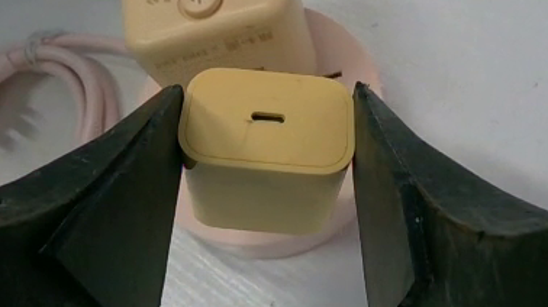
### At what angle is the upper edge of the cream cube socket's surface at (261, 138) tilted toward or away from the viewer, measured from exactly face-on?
away by 28 degrees

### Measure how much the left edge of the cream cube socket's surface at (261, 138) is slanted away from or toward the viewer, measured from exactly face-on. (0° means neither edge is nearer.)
toward by 2 degrees

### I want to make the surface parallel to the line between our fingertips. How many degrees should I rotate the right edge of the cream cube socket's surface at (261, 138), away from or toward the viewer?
turn it toward the viewer by 5 degrees

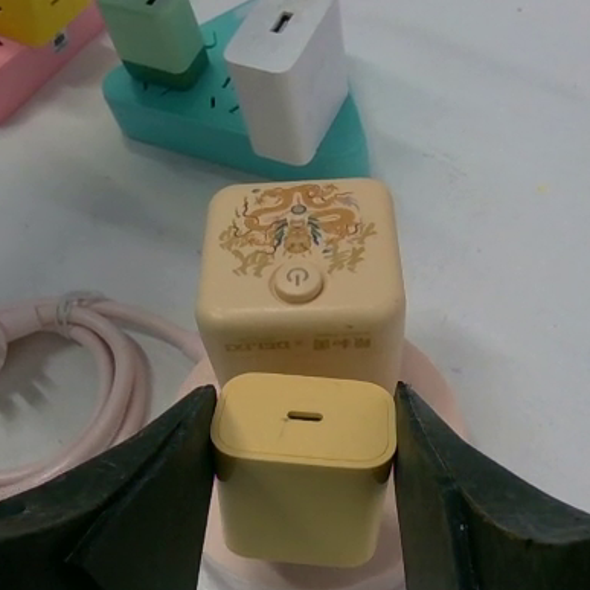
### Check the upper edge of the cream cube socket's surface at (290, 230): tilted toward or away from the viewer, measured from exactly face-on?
away

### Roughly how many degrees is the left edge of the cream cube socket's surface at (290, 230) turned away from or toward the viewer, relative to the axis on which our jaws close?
away by 2 degrees

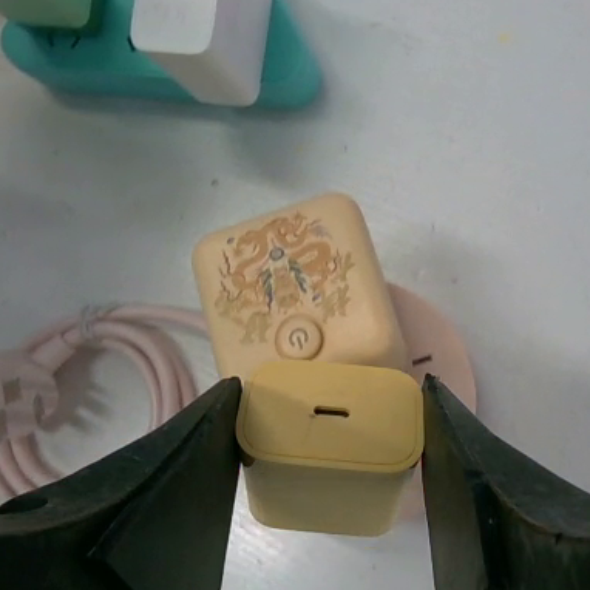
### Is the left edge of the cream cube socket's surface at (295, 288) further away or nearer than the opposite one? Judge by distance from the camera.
further away

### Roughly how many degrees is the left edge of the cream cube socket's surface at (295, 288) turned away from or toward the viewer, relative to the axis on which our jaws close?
away by 8 degrees

